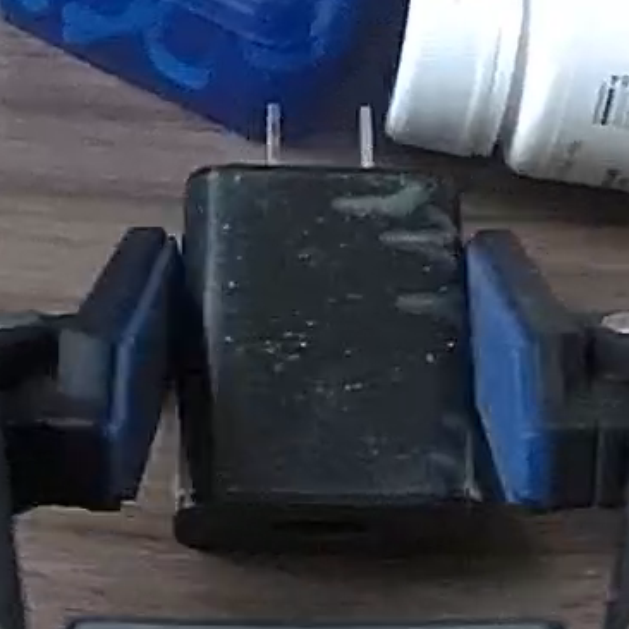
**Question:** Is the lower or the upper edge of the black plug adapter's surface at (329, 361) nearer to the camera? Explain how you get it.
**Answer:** Normal (right, down, forward): x=0.03, y=-0.41, z=-0.91
Result: the lower edge

